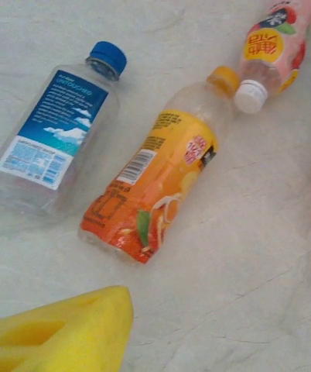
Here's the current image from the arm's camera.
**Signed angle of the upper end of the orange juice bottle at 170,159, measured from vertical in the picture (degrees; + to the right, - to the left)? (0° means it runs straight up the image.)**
33

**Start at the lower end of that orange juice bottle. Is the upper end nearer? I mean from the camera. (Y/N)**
N

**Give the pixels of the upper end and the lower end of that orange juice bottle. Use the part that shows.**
229,67 and 109,254

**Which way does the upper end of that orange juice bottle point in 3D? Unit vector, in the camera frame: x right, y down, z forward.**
x=0.50, y=-0.81, z=0.32

